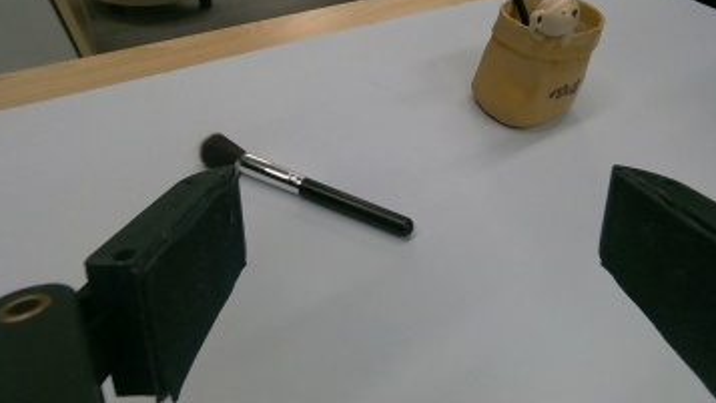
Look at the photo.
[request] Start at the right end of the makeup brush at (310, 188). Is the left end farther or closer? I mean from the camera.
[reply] Farther
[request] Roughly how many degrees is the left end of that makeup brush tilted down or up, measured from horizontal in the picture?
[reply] 23 degrees up
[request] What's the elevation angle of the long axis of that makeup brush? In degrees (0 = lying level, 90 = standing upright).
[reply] 2 degrees
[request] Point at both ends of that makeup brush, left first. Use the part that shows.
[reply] (202, 143) and (412, 231)
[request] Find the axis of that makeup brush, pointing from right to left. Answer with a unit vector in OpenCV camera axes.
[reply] (-0.89, -0.37, 0.27)
